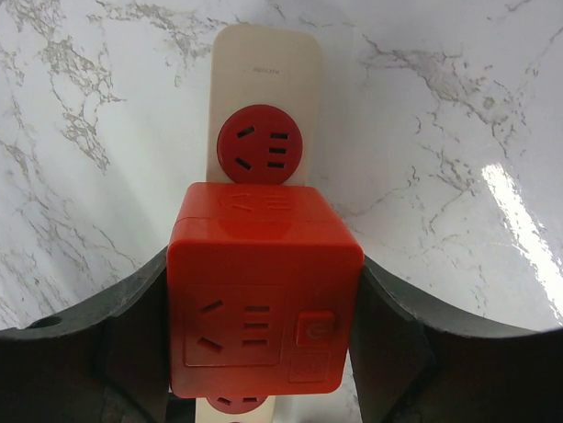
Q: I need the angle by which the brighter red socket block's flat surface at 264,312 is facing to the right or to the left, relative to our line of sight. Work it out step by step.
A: Normal (right, down, forward): (0.13, 0.32, -0.94)
Result: 6 degrees right
